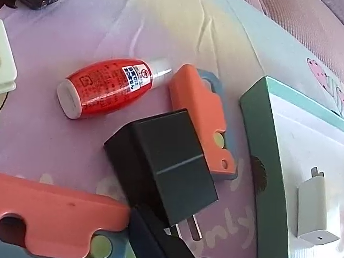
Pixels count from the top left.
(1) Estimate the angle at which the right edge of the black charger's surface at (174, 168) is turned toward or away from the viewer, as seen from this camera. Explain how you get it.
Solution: Normal (right, down, forward): (0.59, -0.35, -0.73)
Result: 38 degrees away from the viewer
